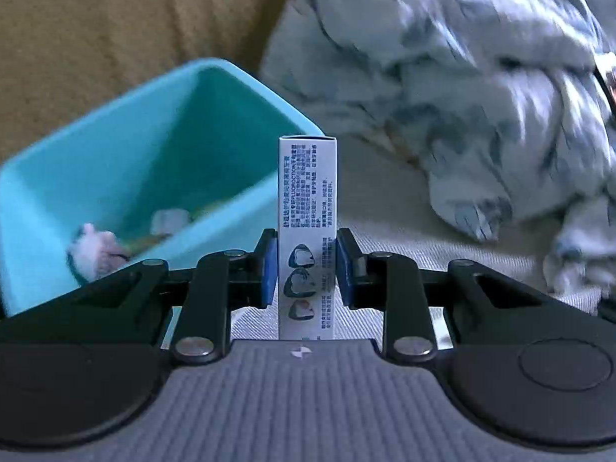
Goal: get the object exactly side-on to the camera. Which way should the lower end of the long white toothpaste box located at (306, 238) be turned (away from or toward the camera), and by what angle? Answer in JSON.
{"turn": "toward", "degrees": 17}

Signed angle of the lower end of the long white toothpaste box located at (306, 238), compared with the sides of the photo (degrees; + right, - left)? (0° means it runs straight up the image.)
0

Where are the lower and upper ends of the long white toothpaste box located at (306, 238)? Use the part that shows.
(306, 340) and (307, 135)

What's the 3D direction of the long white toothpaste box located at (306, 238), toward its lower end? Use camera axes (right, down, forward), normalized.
[0.00, 0.97, 0.25]

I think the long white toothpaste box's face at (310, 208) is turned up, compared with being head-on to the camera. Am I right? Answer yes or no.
no

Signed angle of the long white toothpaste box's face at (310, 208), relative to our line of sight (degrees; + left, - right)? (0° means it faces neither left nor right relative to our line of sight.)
-6

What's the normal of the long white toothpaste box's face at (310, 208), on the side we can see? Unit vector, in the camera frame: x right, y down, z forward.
[0.09, 0.20, -0.98]

